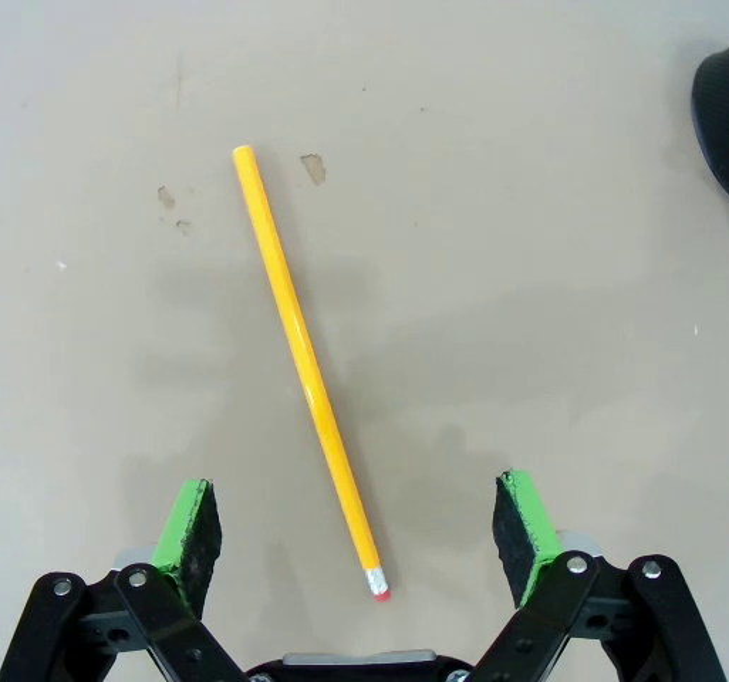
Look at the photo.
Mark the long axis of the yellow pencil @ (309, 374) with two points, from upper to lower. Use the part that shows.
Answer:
(240, 146) and (383, 600)
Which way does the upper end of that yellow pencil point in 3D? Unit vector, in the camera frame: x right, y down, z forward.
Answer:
(-0.29, -0.95, -0.09)
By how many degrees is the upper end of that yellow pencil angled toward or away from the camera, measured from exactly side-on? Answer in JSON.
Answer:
{"direction": "toward", "degrees": 9}
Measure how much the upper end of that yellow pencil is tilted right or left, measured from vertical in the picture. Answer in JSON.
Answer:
{"direction": "left", "degrees": 17}
